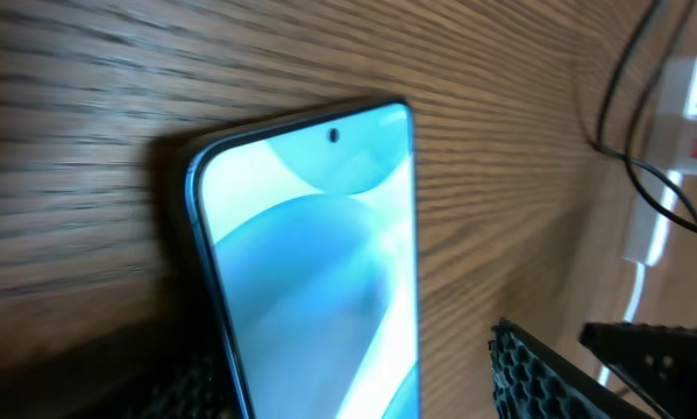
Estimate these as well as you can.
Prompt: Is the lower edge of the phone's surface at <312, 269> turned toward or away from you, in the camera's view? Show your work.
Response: Normal (right, down, forward): [0.69, 0.17, -0.70]
Result: away

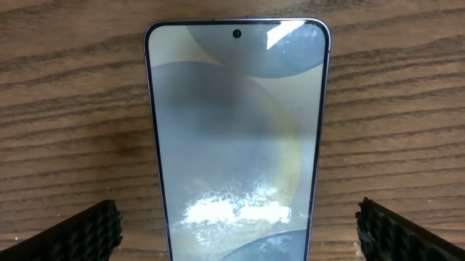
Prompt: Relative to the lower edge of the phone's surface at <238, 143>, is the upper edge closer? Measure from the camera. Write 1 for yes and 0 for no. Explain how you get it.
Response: Normal (right, down, forward): [0.01, 0.29, -0.96]
Result: 1

